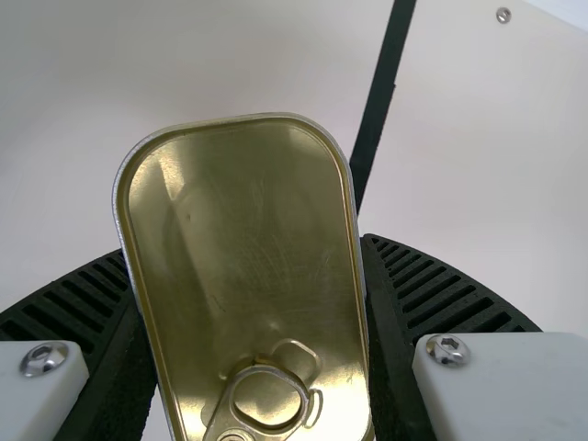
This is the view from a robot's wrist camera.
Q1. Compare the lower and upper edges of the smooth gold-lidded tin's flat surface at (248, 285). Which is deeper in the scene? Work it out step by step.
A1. Normal (right, down, forward): x=0.11, y=0.09, z=-0.99
Result: the lower edge

